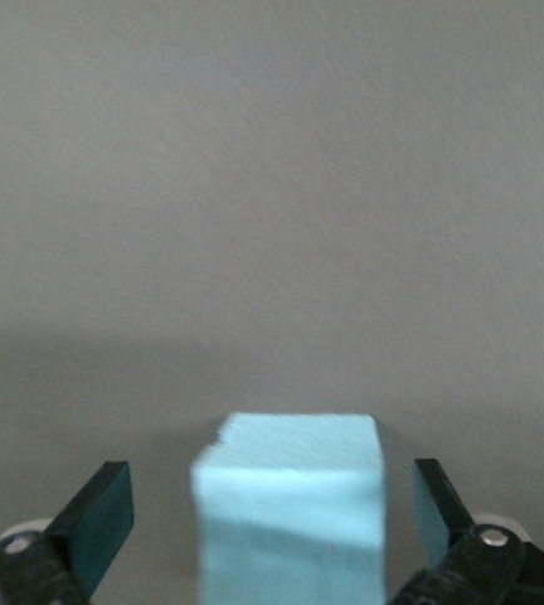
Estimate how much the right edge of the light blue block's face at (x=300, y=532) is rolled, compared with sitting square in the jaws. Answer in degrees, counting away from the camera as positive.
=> -4
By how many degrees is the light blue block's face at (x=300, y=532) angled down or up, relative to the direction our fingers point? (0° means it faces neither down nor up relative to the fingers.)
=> Down by 1 degree
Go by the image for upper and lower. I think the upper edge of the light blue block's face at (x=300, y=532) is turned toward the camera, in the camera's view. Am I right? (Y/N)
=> Y
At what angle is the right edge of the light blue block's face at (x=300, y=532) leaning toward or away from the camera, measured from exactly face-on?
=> Toward by 5 degrees
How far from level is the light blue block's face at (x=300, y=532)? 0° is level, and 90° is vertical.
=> 2 degrees
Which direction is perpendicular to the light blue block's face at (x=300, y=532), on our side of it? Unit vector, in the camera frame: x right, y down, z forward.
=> x=-0.13, y=0.09, z=-0.99
